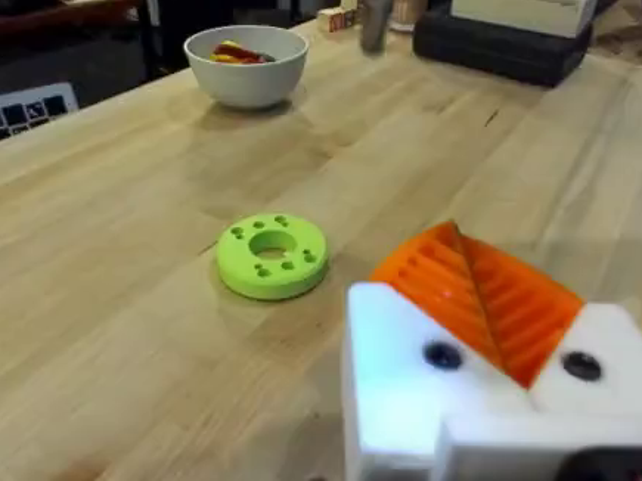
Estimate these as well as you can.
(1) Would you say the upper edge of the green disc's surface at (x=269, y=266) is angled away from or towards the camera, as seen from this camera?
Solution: away
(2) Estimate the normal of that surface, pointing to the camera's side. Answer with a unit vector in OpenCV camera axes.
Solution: (0.02, -0.78, -0.63)
